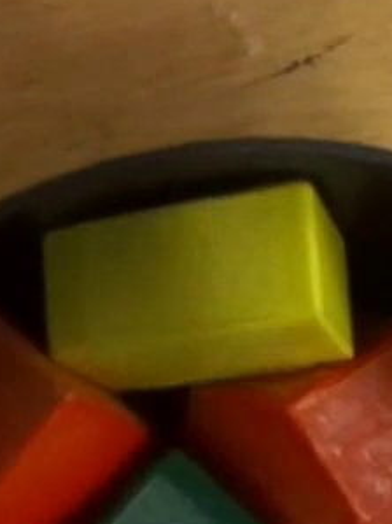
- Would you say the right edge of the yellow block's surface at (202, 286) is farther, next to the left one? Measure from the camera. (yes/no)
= No.
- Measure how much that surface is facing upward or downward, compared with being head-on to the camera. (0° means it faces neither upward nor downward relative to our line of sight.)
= Up by 7 degrees.
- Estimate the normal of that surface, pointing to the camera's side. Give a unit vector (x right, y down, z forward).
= x=-0.17, y=-0.14, z=-0.98
